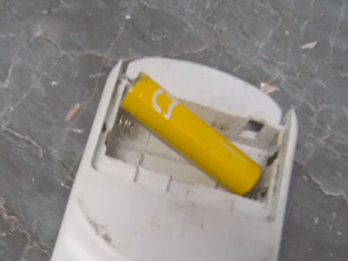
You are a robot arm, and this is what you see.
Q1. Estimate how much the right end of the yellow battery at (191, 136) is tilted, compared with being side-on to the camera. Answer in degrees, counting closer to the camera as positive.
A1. -8

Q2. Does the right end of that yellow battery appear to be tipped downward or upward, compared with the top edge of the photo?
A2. Down.

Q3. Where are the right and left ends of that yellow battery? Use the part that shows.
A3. (253, 186) and (130, 86)

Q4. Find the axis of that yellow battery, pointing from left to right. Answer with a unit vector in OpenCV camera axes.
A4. x=0.79, y=0.60, z=0.09

